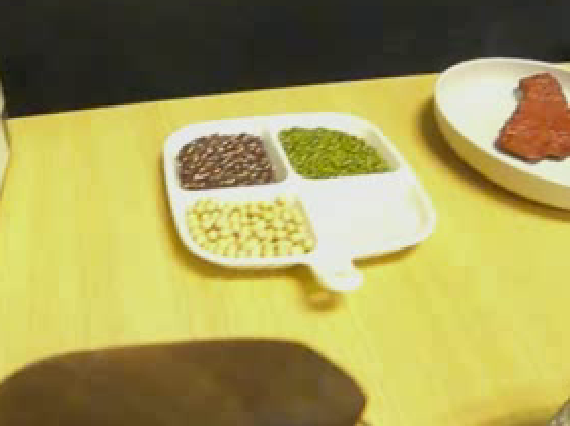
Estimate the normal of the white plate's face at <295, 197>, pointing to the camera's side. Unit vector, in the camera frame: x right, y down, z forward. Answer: [0.08, -0.77, -0.63]
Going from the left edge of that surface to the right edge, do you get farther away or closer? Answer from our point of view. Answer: farther away
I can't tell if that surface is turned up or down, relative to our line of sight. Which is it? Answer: up
